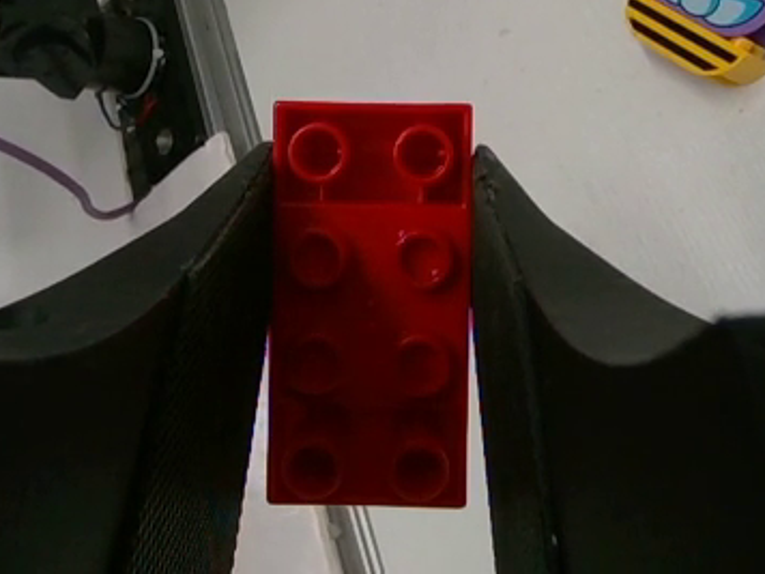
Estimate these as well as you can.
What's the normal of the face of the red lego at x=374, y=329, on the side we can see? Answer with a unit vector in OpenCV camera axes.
[-0.05, 0.26, -0.97]
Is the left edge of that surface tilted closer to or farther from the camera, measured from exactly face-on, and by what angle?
Farther from the camera by 3 deg.
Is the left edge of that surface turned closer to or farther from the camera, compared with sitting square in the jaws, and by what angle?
Farther from the camera by 1 deg.
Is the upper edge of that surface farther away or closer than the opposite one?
Closer.
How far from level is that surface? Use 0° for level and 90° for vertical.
41 deg.
